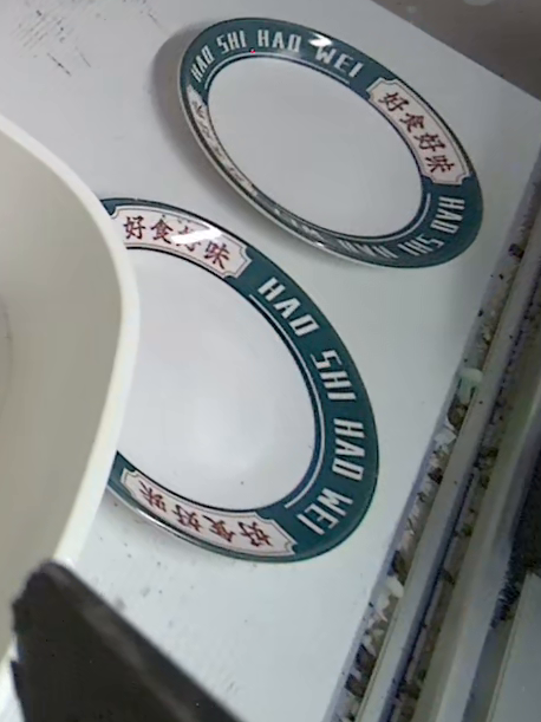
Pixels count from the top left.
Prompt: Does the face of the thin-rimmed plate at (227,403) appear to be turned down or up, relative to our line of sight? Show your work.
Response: Normal (right, down, forward): [0.57, -0.41, -0.71]
Result: up

